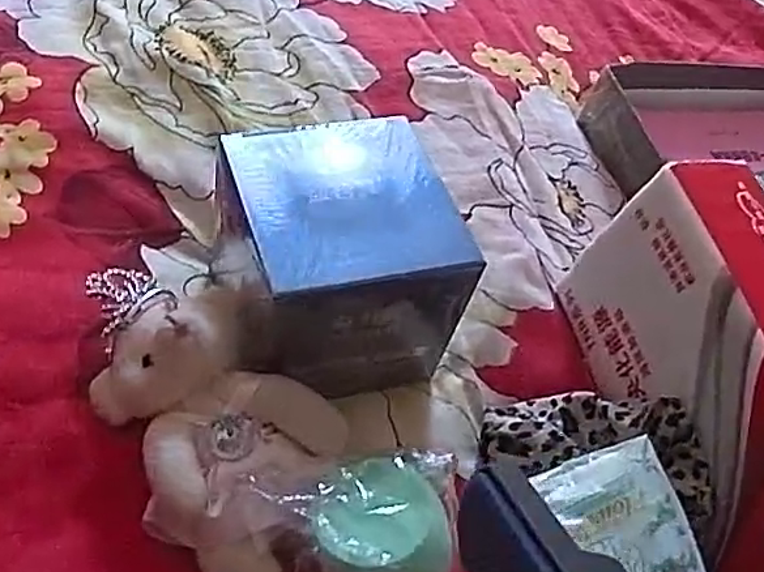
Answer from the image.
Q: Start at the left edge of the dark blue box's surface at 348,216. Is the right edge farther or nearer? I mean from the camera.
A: Farther
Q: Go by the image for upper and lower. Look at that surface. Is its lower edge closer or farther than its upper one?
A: Closer
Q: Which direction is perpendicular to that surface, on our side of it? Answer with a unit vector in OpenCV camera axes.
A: (0.21, -0.59, -0.78)
